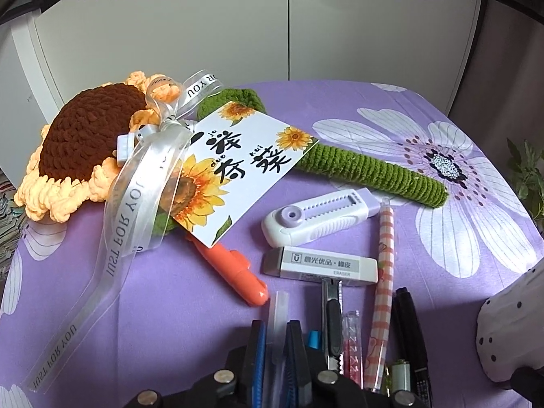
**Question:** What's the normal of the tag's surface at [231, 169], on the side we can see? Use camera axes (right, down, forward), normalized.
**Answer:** x=0.02, y=-0.54, z=-0.84

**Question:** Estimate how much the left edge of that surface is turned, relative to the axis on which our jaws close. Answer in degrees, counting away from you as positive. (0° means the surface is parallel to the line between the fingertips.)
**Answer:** -2

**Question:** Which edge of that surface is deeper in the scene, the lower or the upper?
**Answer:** Upper.

